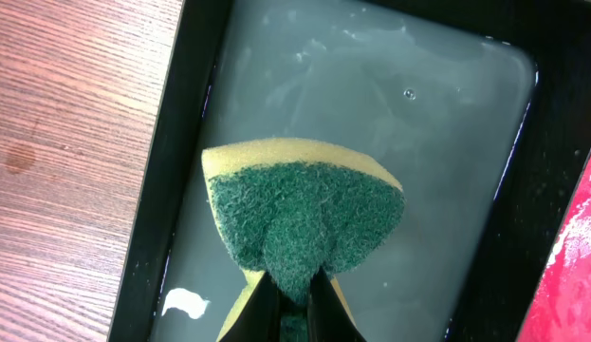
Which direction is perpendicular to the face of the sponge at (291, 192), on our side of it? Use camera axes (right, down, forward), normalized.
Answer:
[0.15, 0.22, -0.96]
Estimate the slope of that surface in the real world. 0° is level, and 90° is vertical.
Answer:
12°.
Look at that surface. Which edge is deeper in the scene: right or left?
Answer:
The right edge.
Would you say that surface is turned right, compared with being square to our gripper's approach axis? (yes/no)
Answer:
Yes.
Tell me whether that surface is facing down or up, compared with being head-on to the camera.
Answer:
Down.
